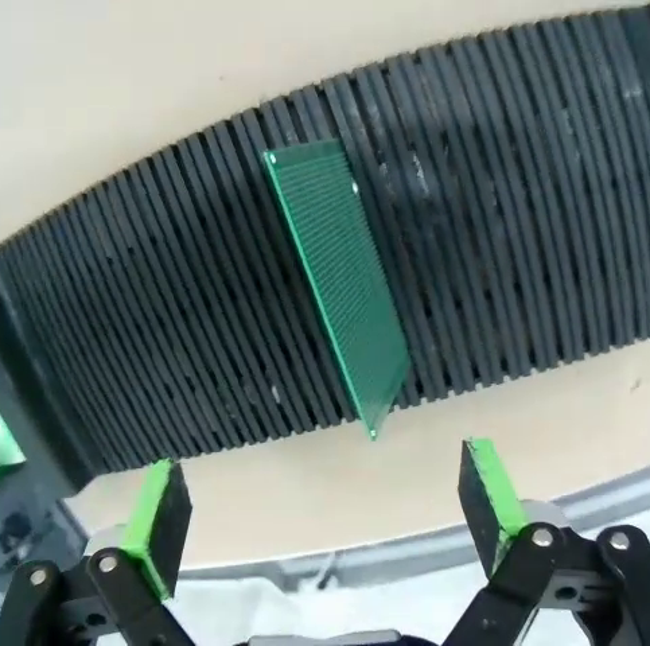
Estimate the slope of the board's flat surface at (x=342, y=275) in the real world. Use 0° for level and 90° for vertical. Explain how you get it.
Normal (right, down, forward): (0.88, -0.18, -0.45)
Up: (-0.14, 0.35, -0.93)
Result: 77°
